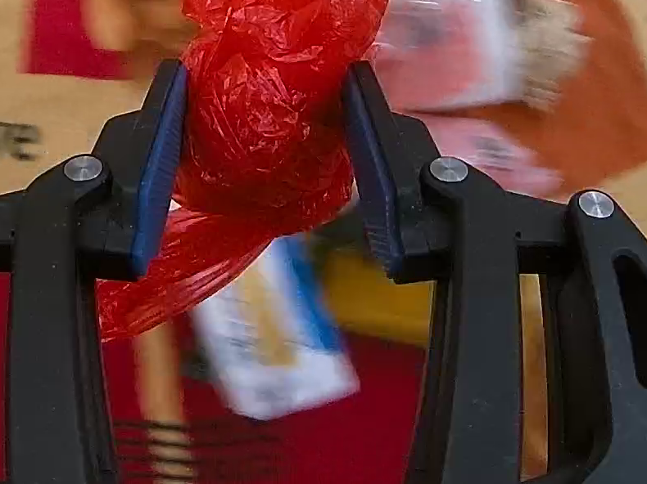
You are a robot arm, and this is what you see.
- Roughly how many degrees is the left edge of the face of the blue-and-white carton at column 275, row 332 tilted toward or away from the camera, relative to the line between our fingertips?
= 2 deg toward
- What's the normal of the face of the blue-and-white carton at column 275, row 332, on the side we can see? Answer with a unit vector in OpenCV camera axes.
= x=0.15, y=-0.16, z=-0.98
